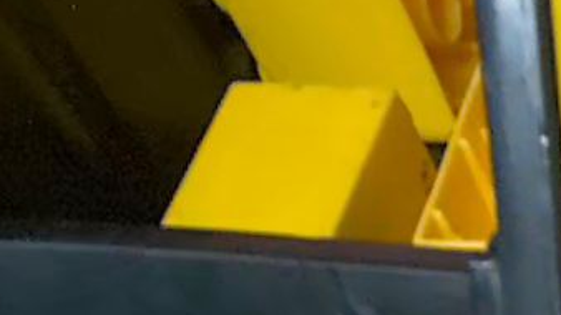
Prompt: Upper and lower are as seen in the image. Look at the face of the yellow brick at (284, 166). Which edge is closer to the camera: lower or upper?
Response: the lower edge

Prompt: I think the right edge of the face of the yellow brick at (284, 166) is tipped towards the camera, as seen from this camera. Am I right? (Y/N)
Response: Y

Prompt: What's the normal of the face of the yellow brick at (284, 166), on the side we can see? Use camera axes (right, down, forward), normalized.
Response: x=-0.44, y=-0.73, z=-0.52

